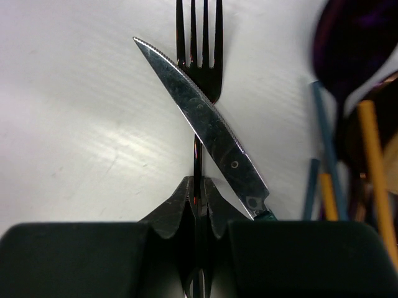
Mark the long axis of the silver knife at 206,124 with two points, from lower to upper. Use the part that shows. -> 269,212 and 140,32
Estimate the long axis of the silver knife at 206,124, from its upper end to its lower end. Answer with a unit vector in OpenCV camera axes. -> [0.58, 0.80, 0.17]
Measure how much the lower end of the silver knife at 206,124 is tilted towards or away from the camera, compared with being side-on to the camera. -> 7° away from the camera.
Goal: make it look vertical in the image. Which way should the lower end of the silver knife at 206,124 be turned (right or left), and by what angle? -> Turn it 36° left.
